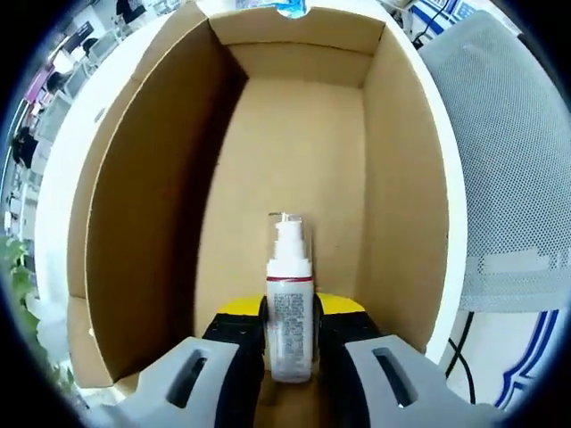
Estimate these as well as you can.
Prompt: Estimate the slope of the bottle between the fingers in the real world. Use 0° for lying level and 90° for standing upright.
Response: 14°

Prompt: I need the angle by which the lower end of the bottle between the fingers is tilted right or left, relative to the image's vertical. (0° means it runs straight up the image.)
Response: right by 1°

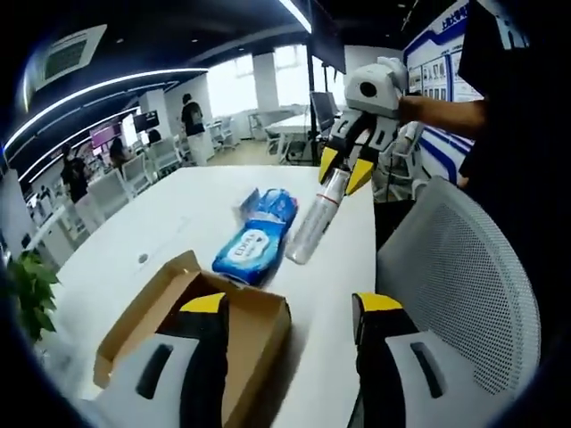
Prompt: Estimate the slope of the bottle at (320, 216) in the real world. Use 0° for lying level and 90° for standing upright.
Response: 39°

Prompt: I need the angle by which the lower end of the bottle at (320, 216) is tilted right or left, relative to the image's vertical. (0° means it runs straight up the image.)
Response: left by 29°

